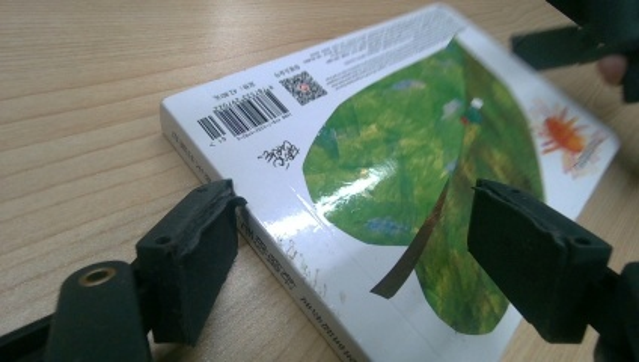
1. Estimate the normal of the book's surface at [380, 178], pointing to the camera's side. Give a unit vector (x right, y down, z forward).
[0.23, -0.47, -0.85]
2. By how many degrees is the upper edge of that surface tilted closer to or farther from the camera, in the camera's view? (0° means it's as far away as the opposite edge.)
farther by 31°
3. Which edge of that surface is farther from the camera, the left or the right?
right
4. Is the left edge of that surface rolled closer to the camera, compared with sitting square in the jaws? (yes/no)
yes
